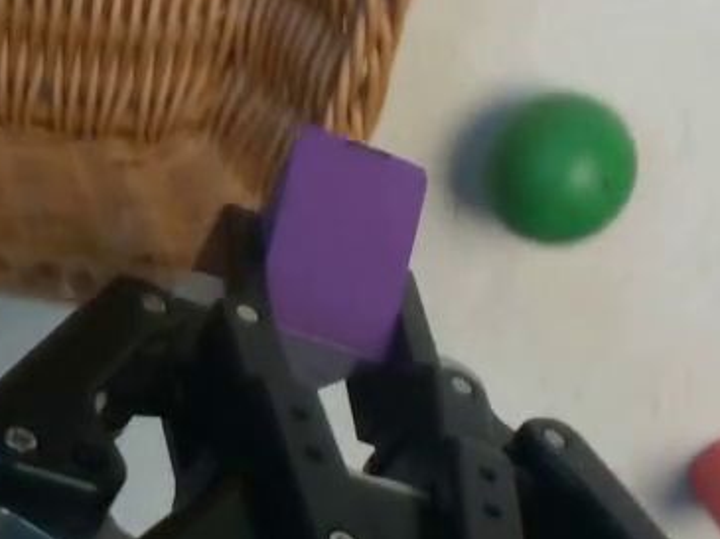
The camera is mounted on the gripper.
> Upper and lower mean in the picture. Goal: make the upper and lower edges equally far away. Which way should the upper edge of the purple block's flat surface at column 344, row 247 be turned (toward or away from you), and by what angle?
turn it 20° toward me
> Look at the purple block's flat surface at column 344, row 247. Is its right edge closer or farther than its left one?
farther
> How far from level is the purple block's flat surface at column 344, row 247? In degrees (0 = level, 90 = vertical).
41°
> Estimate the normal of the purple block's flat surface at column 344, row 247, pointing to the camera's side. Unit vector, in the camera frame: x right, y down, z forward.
x=0.31, y=-0.32, z=-0.90
